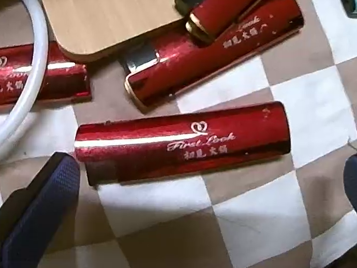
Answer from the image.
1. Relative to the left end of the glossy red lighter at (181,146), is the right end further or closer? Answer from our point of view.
further
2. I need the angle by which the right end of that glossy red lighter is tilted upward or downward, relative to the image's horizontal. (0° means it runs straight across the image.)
7 deg up
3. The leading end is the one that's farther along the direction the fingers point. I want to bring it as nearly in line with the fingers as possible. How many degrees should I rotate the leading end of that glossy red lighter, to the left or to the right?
turn it 74 deg left
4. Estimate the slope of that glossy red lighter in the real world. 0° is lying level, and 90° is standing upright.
2 deg
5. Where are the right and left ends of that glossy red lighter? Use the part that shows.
(289,129) and (74,156)
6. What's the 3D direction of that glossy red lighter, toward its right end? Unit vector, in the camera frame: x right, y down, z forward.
(0.98, -0.12, 0.17)
